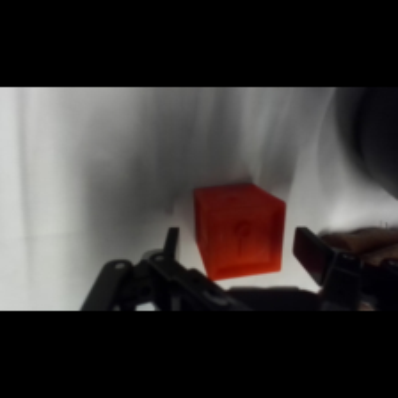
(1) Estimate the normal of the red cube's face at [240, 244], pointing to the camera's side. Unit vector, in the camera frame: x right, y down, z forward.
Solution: (0.15, 0.28, -0.95)
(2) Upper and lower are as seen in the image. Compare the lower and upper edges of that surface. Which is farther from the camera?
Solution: lower
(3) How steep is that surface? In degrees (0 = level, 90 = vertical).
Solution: 0°
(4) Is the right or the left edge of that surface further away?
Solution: right
